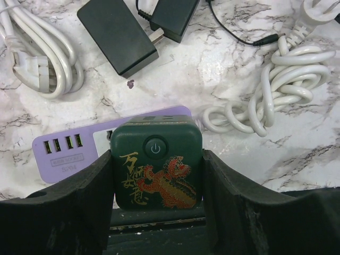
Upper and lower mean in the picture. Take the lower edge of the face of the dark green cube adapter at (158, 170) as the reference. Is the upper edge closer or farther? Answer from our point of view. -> closer
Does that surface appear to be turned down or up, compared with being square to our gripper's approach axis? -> up
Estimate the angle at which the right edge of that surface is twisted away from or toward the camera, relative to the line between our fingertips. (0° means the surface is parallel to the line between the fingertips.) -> 0°
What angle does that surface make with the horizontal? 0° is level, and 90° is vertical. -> 2°
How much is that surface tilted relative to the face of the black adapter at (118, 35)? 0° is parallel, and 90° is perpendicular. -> 1°
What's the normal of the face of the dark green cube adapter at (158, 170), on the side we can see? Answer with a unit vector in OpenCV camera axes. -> [-0.02, 0.11, -0.99]
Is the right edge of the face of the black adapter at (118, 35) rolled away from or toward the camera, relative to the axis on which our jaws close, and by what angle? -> 0°
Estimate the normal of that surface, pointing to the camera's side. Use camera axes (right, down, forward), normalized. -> [-0.01, 0.12, -0.99]
